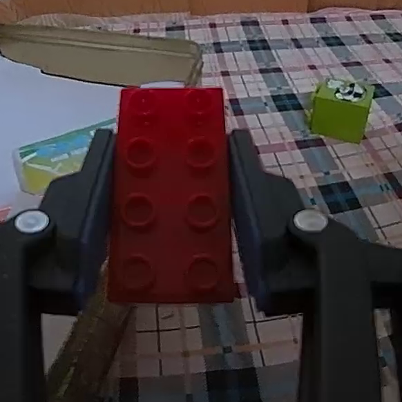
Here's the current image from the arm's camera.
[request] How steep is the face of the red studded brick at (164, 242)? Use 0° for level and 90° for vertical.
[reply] 30 degrees
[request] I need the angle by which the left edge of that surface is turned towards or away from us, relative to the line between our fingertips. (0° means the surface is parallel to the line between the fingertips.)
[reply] 0 degrees
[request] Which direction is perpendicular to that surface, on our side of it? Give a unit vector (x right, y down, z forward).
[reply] [0.08, -0.23, -0.97]
